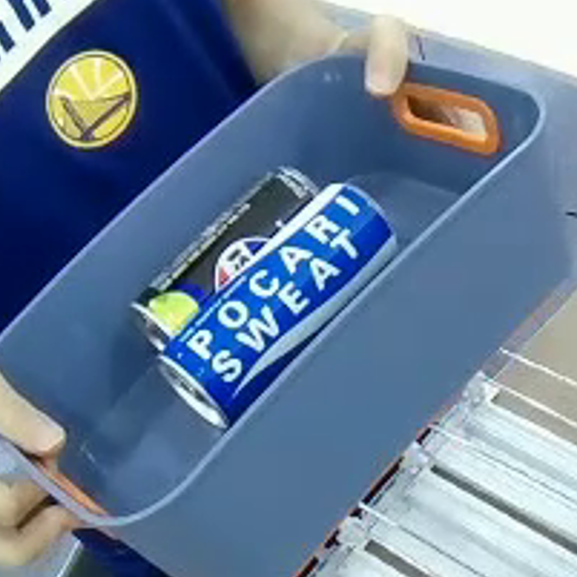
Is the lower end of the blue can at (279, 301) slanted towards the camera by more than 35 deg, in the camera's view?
No
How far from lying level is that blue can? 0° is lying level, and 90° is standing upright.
3 deg
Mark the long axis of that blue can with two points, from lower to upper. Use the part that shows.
(186, 402) and (376, 203)
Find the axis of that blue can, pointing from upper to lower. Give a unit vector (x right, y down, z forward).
[-0.67, 0.69, -0.28]
